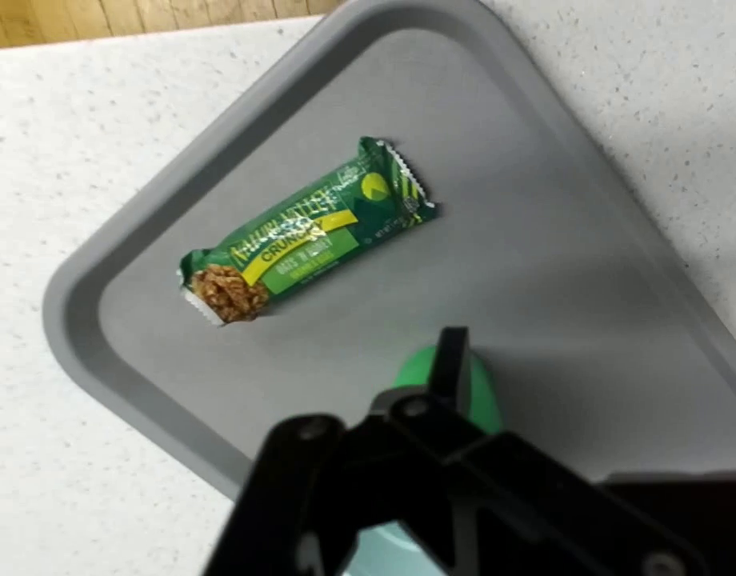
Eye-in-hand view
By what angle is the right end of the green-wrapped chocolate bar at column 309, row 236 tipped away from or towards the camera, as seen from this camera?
Towards by 18 degrees.

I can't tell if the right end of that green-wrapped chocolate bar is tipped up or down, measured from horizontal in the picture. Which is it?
Up.

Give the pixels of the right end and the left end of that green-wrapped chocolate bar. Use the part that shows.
column 413, row 172 and column 193, row 306

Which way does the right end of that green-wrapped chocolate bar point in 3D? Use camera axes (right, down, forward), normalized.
(0.82, -0.51, -0.26)

